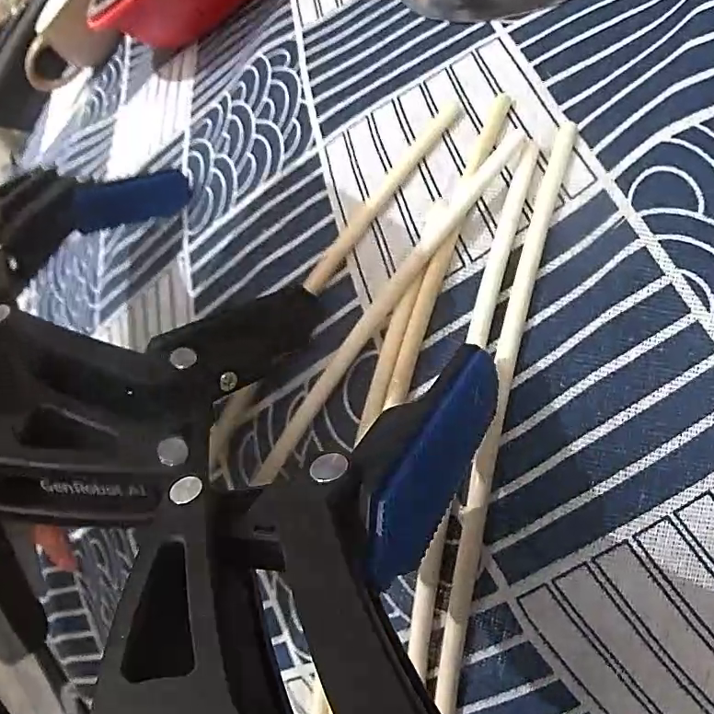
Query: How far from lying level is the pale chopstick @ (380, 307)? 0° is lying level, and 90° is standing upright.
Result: 0 deg
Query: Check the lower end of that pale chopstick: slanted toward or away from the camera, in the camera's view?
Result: away
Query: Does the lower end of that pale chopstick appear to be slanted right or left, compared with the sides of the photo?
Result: left
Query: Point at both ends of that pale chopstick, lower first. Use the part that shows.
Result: (260, 489) and (519, 134)
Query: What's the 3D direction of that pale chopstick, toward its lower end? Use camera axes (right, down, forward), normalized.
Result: [-0.59, 0.78, 0.21]
